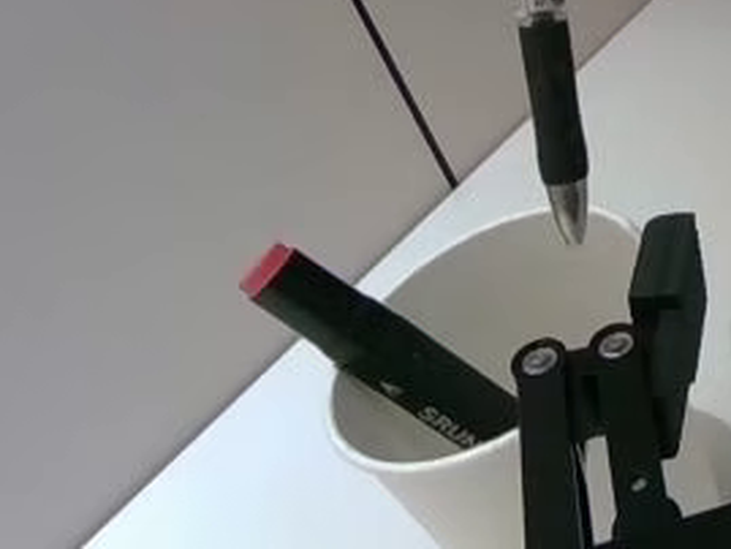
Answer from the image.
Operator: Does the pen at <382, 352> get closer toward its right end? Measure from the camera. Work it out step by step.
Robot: Ends: right <507, 436>; left <255, 265>
Axis, left to right (right, down, forward): (0.79, 0.60, 0.13)
Result: no
